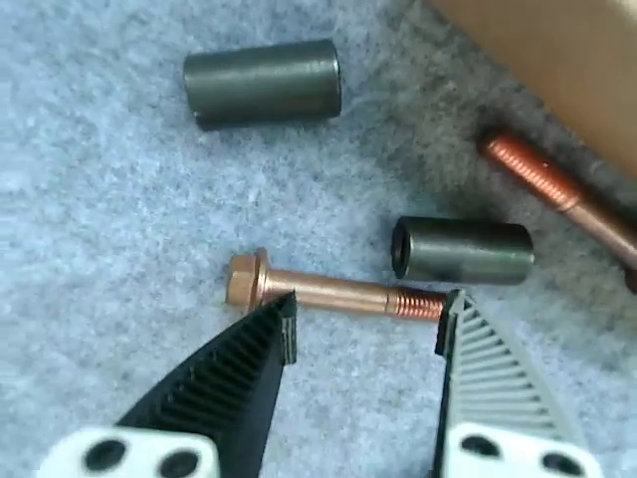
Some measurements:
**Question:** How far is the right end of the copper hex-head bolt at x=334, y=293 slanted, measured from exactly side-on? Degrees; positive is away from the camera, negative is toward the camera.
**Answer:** 10

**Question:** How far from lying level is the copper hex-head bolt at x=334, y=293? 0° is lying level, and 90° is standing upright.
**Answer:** 1 degree.

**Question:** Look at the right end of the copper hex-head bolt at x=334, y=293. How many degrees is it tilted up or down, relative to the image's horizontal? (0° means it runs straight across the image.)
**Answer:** Down by 9 degrees.

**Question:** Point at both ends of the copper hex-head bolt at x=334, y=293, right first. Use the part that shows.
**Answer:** x=443, y=311 and x=227, y=275

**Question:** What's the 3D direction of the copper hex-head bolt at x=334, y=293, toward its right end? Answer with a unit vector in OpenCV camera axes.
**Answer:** (0.98, 0.17, 0.11)

